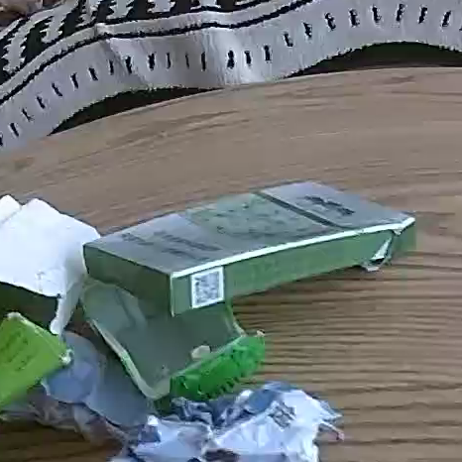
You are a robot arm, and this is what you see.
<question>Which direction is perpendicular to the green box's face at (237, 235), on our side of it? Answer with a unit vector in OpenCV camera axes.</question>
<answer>[0.02, -0.94, -0.34]</answer>
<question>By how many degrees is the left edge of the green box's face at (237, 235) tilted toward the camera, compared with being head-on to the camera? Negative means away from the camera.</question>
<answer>5</answer>
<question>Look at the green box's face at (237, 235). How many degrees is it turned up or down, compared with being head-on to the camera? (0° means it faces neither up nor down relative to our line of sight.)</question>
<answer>70 degrees up</answer>
